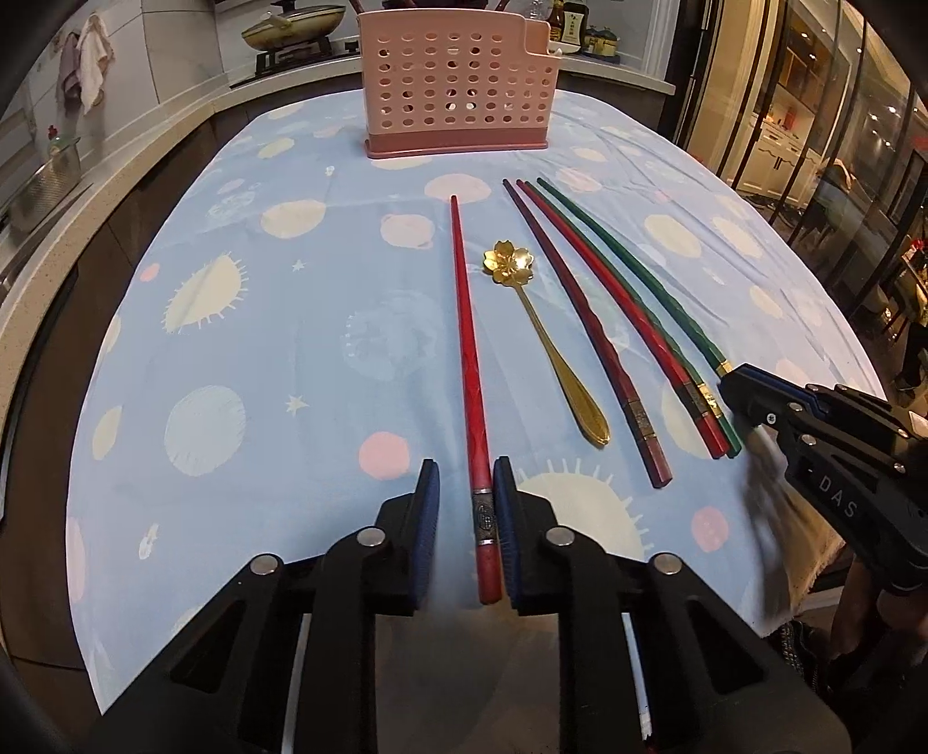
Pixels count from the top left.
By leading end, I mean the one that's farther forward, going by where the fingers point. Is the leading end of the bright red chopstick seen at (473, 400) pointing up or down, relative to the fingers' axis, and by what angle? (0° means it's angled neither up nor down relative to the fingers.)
41 degrees up.
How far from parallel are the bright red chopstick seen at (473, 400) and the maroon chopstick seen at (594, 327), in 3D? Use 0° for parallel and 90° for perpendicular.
8 degrees.
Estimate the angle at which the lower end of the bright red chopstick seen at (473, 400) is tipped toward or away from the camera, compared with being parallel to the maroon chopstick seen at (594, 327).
1 degree toward the camera.
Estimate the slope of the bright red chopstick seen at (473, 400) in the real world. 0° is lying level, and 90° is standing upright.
1 degree.
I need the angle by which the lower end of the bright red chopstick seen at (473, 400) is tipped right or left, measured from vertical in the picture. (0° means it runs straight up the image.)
5 degrees right.
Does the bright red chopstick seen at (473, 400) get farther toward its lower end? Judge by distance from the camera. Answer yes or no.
No.
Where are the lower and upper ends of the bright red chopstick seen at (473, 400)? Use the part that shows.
(491, 603) and (453, 196)
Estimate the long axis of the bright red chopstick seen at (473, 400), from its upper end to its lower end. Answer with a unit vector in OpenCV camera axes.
x=0.07, y=0.83, z=-0.55
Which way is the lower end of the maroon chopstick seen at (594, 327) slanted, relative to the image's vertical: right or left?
Right.
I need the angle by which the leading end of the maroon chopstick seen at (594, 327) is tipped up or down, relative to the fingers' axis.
41 degrees up.
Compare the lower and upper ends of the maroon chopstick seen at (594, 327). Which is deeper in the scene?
The upper end.
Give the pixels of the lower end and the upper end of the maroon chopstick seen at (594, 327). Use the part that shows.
(664, 485) and (503, 179)
